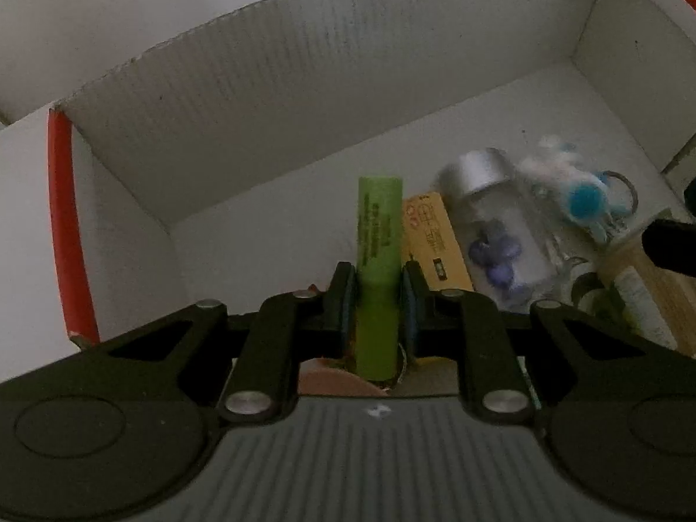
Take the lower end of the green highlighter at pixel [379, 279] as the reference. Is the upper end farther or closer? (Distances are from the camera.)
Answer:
Closer
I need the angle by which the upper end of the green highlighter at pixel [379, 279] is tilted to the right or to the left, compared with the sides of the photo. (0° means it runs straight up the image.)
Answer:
To the right by 2 degrees
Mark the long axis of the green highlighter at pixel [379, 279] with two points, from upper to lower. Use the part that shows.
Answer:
[383, 177] and [376, 381]
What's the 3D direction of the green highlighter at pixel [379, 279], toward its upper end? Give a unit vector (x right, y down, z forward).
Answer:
(0.04, -0.99, -0.10)
